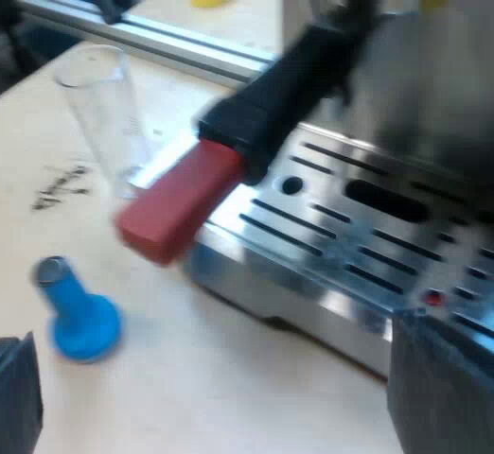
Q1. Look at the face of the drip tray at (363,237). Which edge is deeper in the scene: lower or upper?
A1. Upper.

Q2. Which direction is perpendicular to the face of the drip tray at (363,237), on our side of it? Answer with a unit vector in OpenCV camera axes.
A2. [-0.13, -0.66, -0.74]

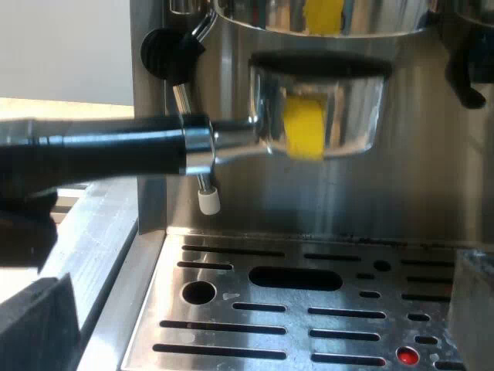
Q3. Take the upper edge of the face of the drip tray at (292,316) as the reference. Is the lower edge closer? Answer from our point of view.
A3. Yes.

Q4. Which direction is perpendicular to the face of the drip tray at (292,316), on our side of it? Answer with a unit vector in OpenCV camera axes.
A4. [0.03, -0.86, -0.52]

